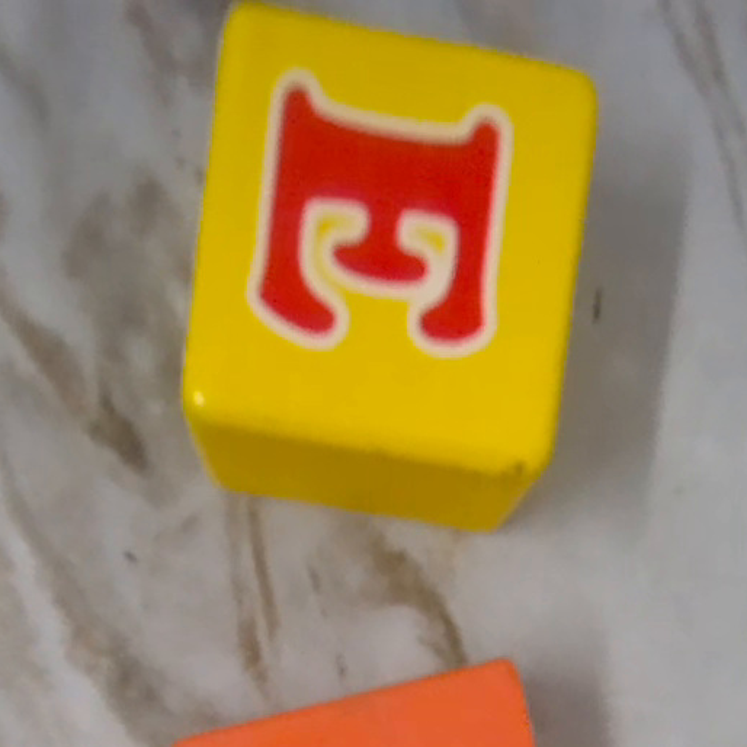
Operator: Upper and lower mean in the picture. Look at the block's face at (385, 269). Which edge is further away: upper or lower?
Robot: upper
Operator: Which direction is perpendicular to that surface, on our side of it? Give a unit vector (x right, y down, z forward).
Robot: [0.06, -0.36, -0.93]
